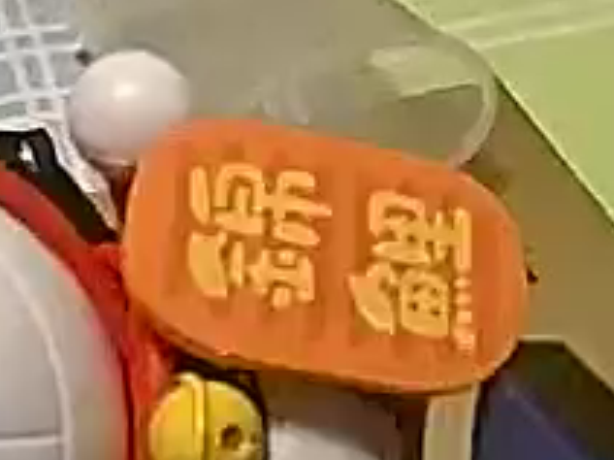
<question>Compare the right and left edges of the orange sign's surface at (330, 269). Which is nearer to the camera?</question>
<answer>Left.</answer>
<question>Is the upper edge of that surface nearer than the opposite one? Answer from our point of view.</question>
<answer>Nope.</answer>
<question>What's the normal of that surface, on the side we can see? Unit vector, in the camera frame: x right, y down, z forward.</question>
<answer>x=0.32, y=-0.39, z=-0.86</answer>
